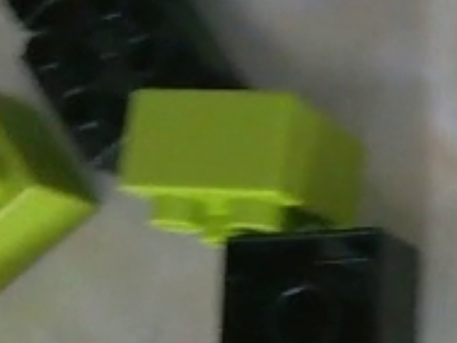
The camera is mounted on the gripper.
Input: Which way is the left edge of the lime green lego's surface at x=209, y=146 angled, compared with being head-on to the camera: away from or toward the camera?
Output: Away.
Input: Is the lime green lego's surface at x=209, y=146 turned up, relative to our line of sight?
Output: Yes.
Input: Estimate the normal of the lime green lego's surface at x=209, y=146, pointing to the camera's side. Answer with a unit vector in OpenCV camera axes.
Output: x=-0.51, y=-0.30, z=-0.81
